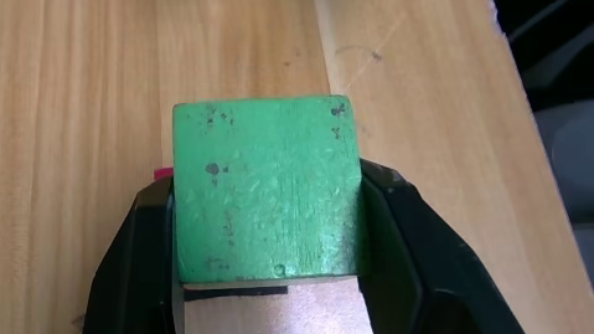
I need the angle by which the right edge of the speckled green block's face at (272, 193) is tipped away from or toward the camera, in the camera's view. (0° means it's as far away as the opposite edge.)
Away from the camera by 5 deg
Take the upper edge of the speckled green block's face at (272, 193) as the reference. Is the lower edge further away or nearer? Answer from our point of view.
Nearer
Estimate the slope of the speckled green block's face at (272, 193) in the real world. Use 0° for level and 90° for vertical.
4 deg
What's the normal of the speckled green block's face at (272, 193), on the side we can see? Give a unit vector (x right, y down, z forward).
x=0.13, y=-0.30, z=-0.95
